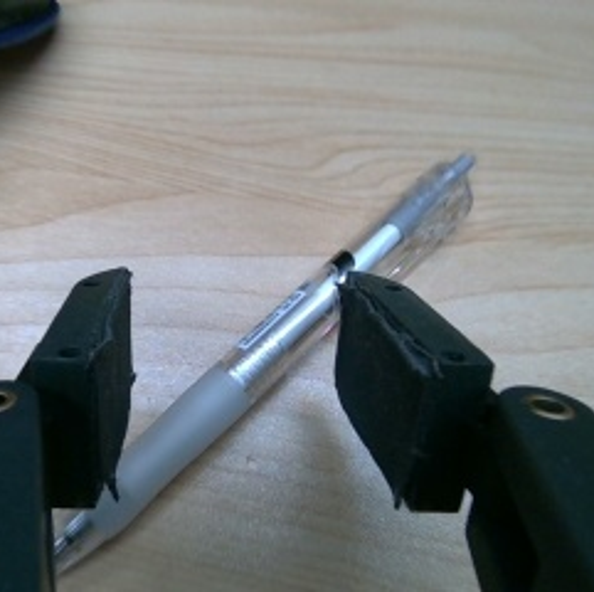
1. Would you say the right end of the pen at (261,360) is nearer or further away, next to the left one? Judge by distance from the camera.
Further away
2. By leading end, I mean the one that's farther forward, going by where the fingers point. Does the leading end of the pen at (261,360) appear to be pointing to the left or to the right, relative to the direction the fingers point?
Right
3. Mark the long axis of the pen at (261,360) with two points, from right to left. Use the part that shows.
(473,157) and (50,561)
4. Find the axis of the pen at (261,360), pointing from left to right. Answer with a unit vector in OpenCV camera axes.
(0.64, -0.60, 0.49)
